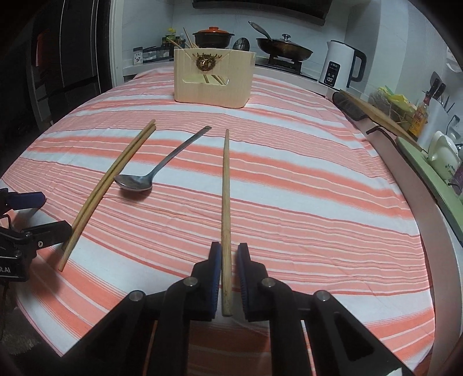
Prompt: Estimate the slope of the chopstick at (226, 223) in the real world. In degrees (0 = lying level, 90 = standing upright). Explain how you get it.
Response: Ends: lower (226, 316); upper (226, 129)
Axis, upper to lower (right, down, forward): x=0.02, y=0.70, z=-0.72
Up: x=0.10, y=-0.70, z=-0.71
Result: 1 degree

